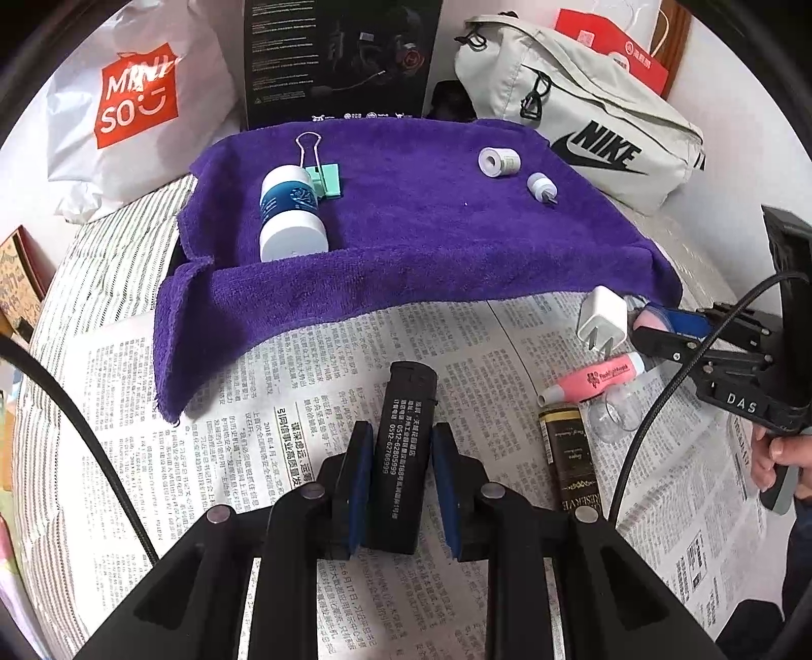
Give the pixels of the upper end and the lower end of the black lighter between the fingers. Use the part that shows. 411,361 and 389,552
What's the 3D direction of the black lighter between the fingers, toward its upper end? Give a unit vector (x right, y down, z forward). (0.10, -0.81, 0.58)
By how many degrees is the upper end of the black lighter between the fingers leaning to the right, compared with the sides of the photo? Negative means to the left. 7
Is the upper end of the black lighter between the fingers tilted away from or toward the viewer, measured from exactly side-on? away
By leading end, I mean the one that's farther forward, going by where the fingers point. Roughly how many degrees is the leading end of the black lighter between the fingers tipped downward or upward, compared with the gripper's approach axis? up by 43°
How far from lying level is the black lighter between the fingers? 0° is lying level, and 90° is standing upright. 1°
